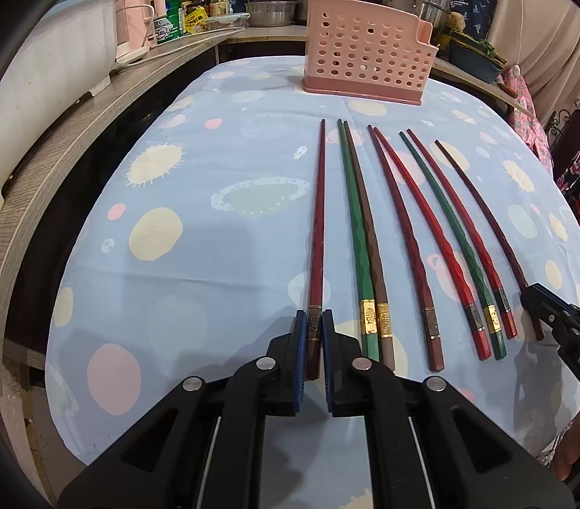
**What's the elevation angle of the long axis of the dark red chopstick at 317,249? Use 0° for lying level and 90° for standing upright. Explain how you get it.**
Ends: upper 323,119; lower 311,379
Axis, lower to upper (right, down, forward): [0.10, -0.86, 0.50]
Up: [-0.01, -0.49, -0.87]
Result: 0 degrees.

